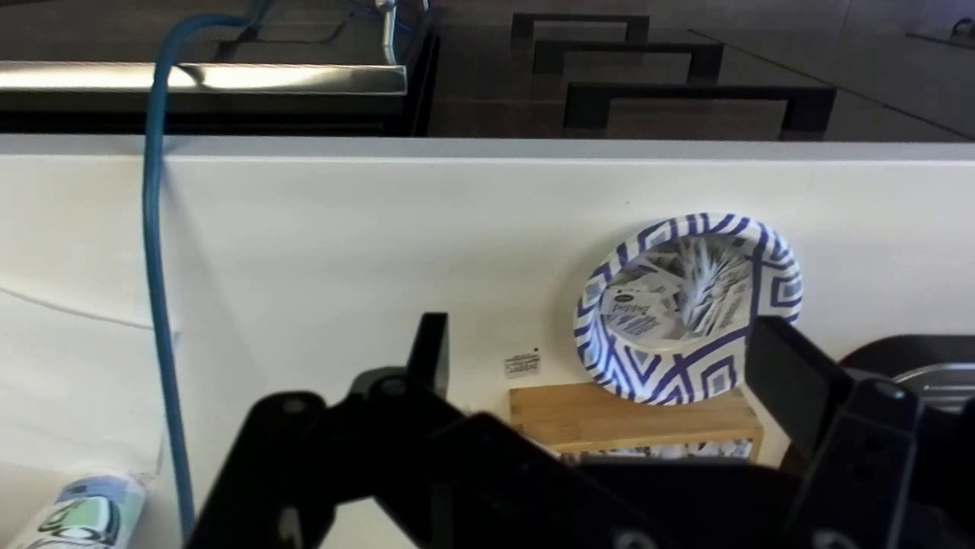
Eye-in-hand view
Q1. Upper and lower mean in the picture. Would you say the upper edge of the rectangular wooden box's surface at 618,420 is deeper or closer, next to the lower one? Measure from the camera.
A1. deeper

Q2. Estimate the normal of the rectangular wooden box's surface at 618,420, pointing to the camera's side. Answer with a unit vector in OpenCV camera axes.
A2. [-0.06, -0.85, -0.52]

